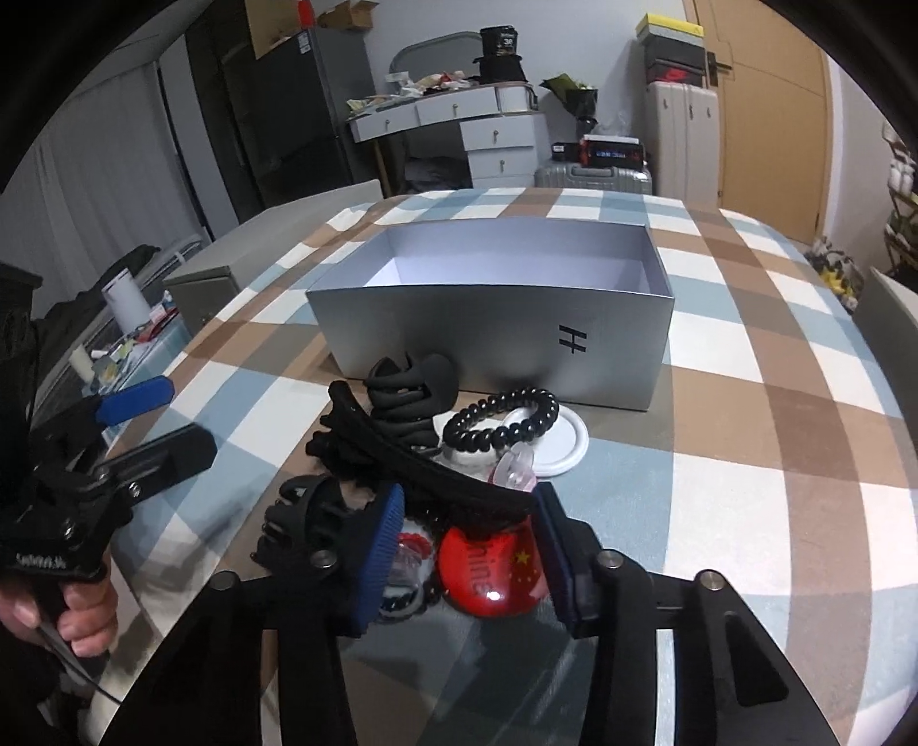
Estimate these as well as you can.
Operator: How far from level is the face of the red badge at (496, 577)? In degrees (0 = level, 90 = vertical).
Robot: 1°
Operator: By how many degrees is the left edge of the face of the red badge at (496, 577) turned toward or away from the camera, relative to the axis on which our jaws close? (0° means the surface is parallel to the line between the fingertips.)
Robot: away by 9°
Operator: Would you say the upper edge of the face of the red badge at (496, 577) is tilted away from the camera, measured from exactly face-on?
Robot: yes
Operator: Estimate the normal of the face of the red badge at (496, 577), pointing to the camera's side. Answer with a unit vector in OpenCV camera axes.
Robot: [-0.17, -0.72, -0.67]
